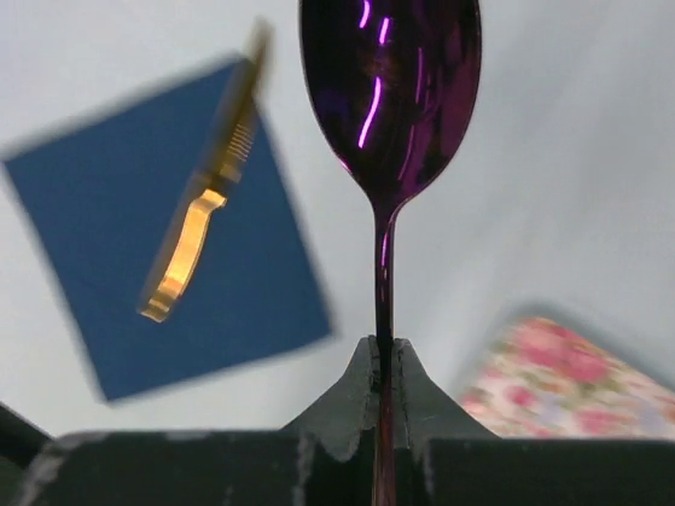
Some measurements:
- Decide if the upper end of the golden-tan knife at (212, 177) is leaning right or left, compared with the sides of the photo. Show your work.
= Ends: upper (273, 27); lower (154, 320)
Result: Right.
